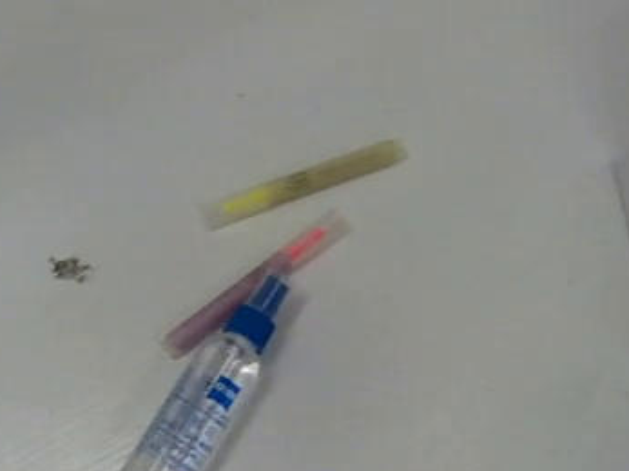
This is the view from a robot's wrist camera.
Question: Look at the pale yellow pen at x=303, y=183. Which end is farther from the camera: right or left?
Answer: The right end

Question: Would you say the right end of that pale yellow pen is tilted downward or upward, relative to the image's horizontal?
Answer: Upward

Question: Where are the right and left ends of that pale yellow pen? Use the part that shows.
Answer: x=404, y=147 and x=205, y=218

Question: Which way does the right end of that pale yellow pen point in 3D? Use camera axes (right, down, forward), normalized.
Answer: x=0.92, y=-0.32, z=0.24

